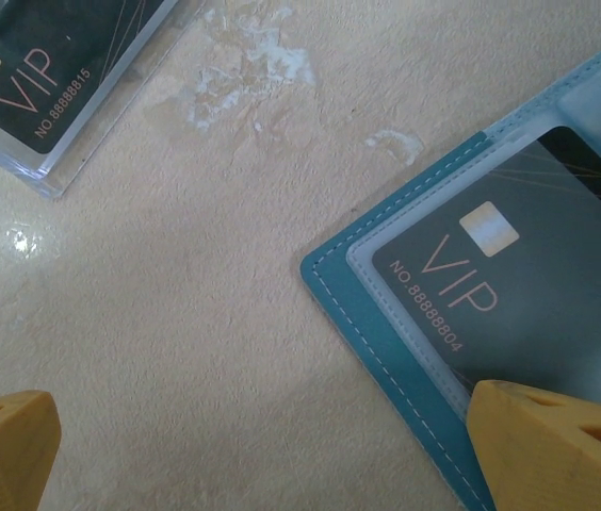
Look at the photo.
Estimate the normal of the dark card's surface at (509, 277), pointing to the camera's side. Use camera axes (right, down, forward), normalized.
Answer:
(-0.16, -0.17, -0.97)
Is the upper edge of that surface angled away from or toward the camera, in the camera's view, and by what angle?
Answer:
Away by 7 degrees.
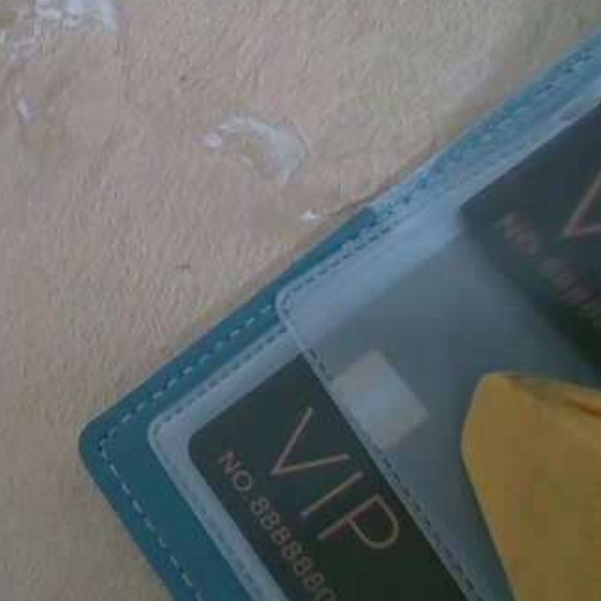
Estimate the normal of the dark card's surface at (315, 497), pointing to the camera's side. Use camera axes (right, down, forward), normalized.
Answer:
(-0.10, 0.05, -0.99)
